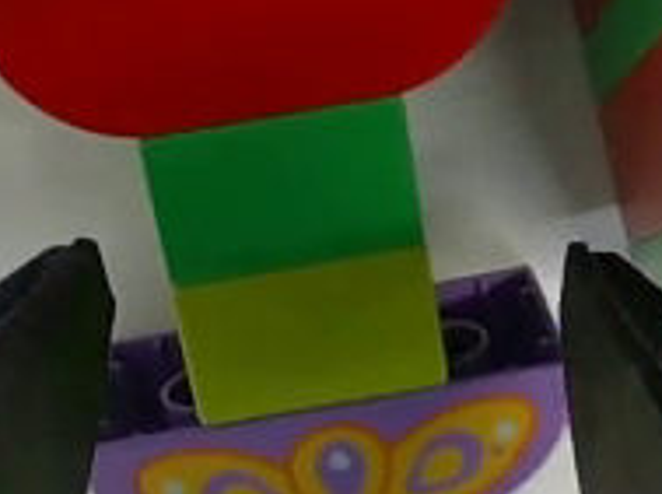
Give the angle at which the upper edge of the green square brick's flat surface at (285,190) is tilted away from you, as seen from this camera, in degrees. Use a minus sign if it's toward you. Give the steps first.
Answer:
Normal (right, down, forward): x=0.02, y=0.38, z=-0.93
Result: -20
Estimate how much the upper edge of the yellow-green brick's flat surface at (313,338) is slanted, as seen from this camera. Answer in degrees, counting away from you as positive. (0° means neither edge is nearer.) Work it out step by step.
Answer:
Normal (right, down, forward): x=0.02, y=0.34, z=-0.94
Result: -24
